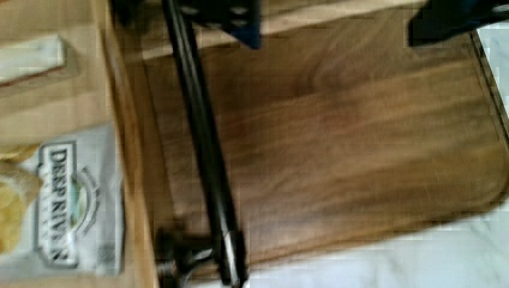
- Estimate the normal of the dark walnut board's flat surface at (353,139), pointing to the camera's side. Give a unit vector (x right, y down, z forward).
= [-0.01, -0.18, -0.98]
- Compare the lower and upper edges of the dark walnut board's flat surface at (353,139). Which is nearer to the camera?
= lower
